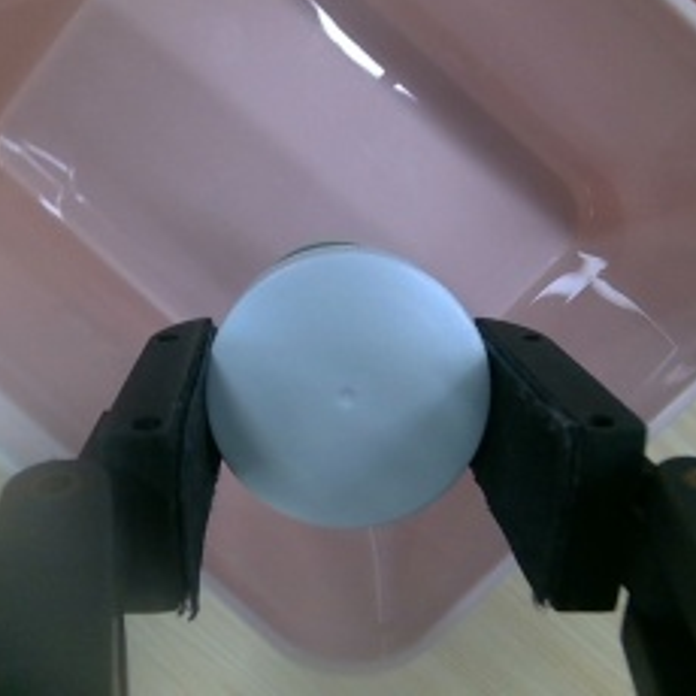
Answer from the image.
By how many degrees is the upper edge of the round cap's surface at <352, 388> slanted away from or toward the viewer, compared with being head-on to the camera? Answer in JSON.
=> {"direction": "toward", "degrees": 5}
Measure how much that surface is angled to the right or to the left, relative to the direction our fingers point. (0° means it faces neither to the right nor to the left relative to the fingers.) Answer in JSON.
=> {"direction": "left", "degrees": 2}
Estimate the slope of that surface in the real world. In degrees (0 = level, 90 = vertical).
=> 11 deg
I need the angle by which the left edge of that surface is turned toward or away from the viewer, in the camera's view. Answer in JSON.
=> {"direction": "toward", "degrees": 4}
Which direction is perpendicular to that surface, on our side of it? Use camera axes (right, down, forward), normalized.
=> x=0.07, y=0.03, z=-1.00
